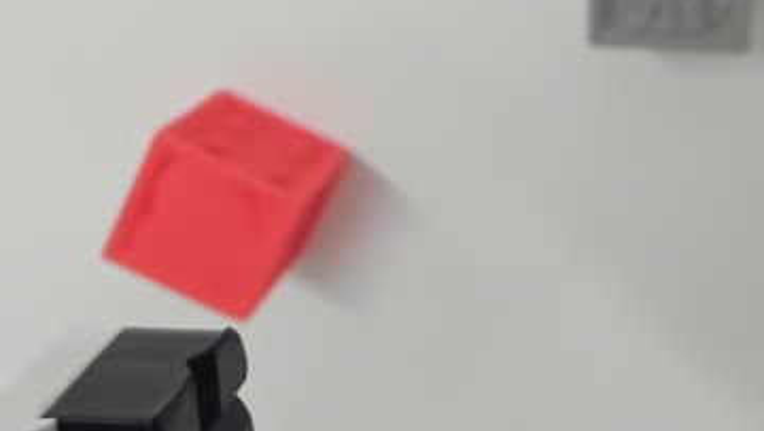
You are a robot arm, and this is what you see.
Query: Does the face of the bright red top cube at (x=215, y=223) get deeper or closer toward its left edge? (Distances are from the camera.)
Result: Deeper
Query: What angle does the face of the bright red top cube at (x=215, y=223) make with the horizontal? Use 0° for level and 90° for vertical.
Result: 2 deg
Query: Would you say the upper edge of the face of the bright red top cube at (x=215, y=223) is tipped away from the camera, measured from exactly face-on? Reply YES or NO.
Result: NO
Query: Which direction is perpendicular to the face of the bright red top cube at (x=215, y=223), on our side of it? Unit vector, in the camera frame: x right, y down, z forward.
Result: x=-0.29, y=0.35, z=-0.89
